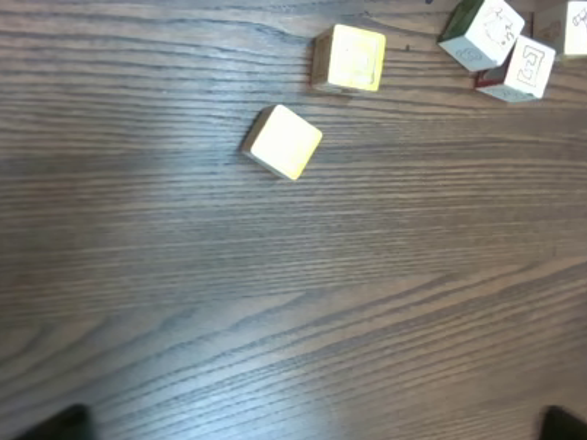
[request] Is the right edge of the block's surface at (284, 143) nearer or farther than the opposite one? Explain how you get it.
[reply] Normal (right, down, forward): [0.26, 0.16, -0.95]
Result: farther
